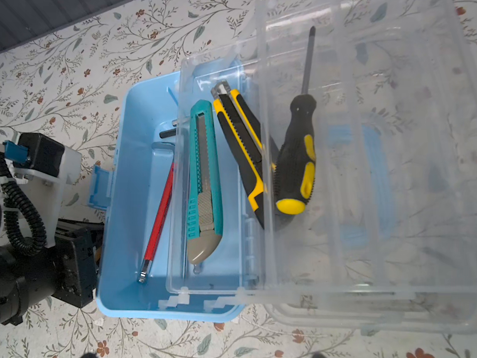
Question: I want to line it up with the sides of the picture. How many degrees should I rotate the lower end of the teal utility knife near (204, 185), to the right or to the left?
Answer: Turn it left by 2°

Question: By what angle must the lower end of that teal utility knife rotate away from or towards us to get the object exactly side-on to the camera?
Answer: Turn it away from us by 32°

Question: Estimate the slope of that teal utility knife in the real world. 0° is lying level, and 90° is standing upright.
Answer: 3°

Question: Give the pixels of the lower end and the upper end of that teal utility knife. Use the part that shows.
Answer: (206, 265) and (201, 100)

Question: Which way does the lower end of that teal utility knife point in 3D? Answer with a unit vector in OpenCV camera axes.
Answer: [0.08, 0.86, -0.51]

